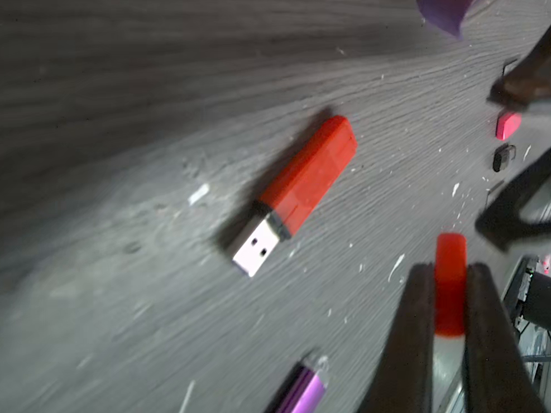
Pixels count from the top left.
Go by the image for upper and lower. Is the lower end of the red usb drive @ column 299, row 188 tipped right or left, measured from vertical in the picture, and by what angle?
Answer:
Left by 38°.
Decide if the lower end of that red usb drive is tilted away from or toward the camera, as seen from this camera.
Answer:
Toward.
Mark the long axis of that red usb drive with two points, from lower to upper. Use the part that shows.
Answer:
column 238, row 267 and column 350, row 122
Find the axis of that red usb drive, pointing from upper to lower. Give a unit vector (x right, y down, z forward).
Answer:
[-0.61, 0.77, -0.16]
